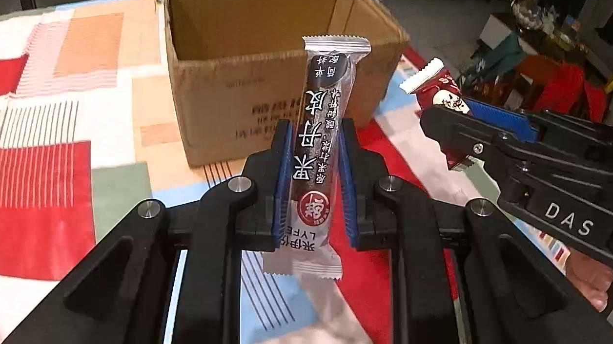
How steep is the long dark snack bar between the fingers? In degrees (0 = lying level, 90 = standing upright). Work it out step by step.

Ends: upper (x=334, y=33); lower (x=298, y=278)
Axis, lower to upper (right, down, forward): x=0.15, y=-0.99, z=-0.06
Up: x=0.18, y=-0.49, z=-0.85
Result: 34°

